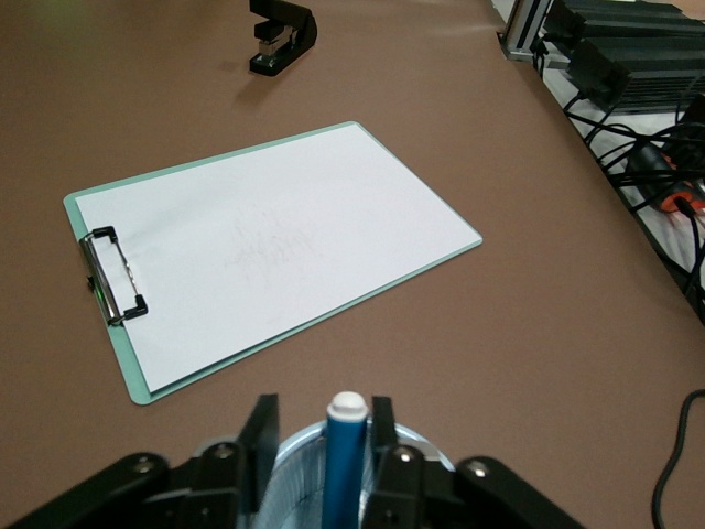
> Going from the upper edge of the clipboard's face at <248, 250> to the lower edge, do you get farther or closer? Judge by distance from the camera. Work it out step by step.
Normal (right, down, forward): (0.11, -0.66, -0.74)
Result: Closer
